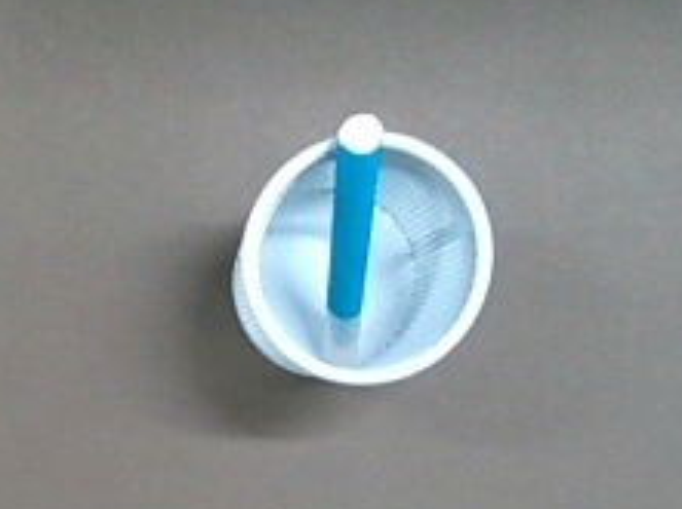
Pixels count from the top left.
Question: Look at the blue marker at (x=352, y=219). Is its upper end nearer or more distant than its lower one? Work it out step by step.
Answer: Ends: upper (x=361, y=115); lower (x=343, y=319)
Axis, lower to upper (right, down, forward): x=0.03, y=-0.61, z=-0.79
Result: Nearer

